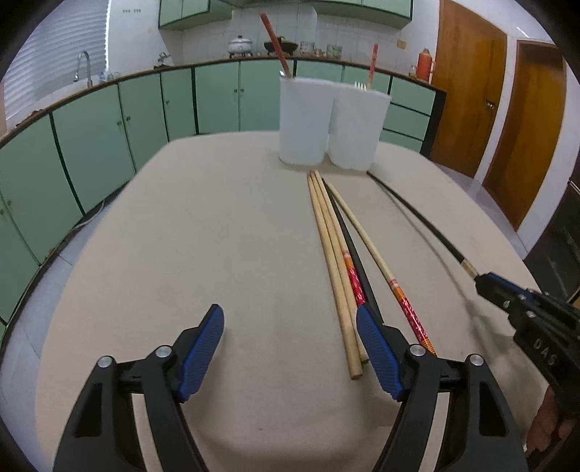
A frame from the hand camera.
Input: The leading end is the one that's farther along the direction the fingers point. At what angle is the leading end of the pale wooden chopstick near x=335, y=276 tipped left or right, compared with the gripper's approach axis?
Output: left by 4 degrees
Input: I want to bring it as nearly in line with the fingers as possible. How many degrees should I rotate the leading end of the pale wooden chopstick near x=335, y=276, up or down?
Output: turn it down by 30 degrees
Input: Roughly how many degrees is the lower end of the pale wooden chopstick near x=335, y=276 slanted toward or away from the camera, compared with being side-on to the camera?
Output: toward by 45 degrees
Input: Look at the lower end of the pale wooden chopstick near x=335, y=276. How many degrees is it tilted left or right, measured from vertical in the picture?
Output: right by 14 degrees
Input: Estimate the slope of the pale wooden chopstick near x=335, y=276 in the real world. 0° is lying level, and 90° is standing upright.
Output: 0 degrees
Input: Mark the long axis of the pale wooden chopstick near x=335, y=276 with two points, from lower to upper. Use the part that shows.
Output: x=356, y=378 and x=307, y=175
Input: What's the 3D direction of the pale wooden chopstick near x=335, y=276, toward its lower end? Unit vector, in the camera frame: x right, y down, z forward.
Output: (0.07, 0.68, -0.73)
